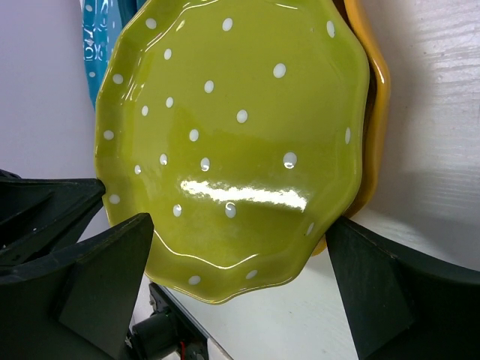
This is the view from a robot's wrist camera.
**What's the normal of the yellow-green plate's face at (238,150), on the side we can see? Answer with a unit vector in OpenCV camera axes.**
(-0.57, 0.01, -0.82)

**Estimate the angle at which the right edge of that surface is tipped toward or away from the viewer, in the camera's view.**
35 deg toward

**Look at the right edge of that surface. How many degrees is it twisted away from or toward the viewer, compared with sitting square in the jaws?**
34 deg toward

